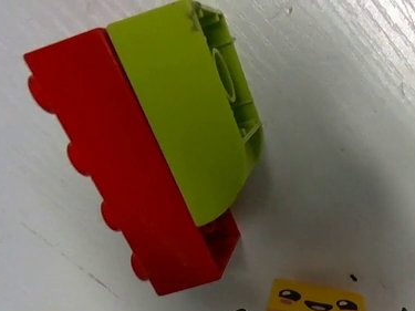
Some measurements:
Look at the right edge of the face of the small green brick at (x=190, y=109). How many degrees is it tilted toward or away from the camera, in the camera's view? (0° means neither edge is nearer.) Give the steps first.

Normal (right, down, forward): [-0.20, 0.21, -0.96]
Result: 13 deg toward

